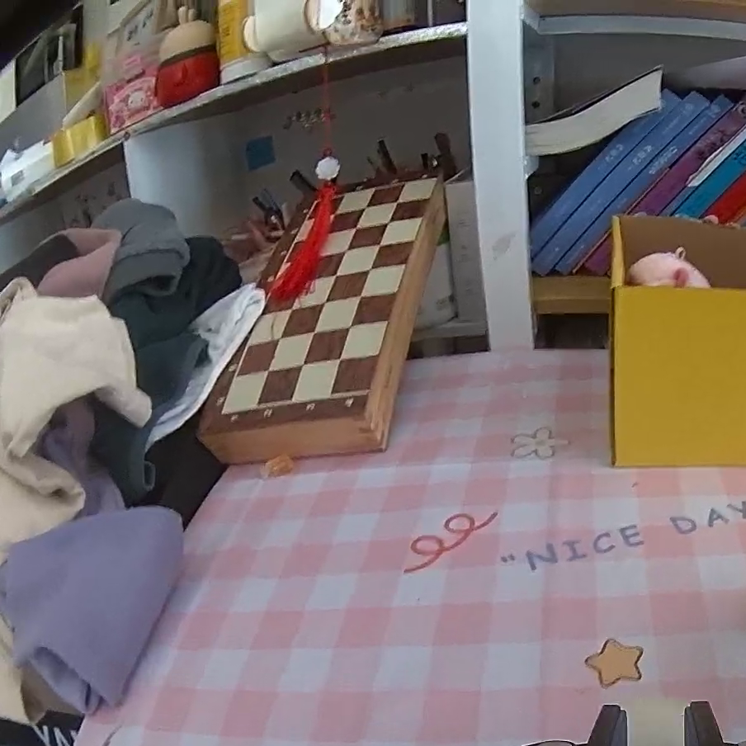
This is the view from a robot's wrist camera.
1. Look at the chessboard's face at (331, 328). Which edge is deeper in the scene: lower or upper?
Upper.
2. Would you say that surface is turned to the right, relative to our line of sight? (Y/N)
N
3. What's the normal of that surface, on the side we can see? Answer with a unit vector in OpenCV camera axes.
x=-0.33, y=-0.62, z=-0.71
